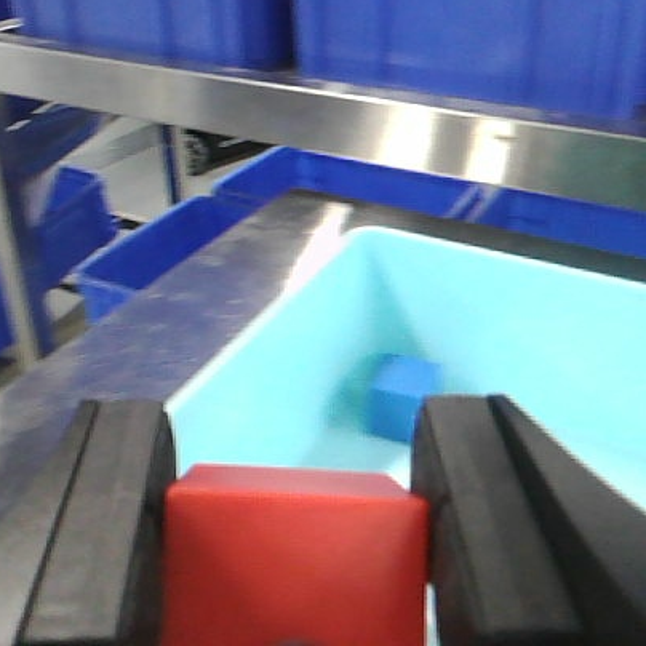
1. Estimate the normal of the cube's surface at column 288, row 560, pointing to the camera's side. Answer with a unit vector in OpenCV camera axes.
[0.04, 0.20, -0.98]
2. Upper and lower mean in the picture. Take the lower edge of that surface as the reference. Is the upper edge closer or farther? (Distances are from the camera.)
closer
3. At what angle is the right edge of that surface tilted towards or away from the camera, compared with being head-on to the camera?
0°
